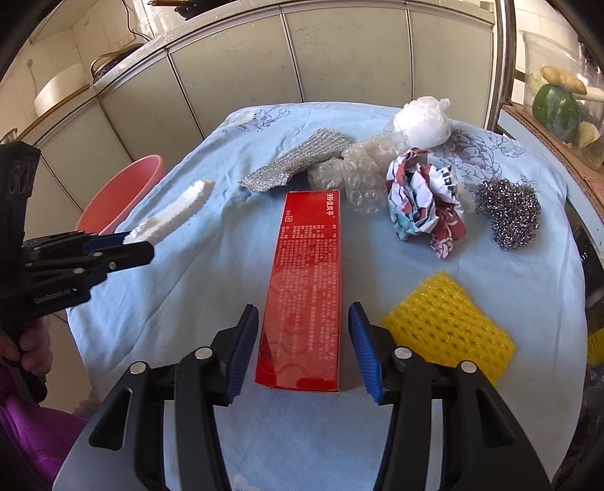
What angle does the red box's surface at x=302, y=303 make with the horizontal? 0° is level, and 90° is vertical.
2°
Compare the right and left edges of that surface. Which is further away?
the left edge
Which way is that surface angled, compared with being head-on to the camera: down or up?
up
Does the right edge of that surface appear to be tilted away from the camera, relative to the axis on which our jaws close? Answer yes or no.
no
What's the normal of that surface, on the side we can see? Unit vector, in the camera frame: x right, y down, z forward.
(-0.15, -0.61, -0.78)
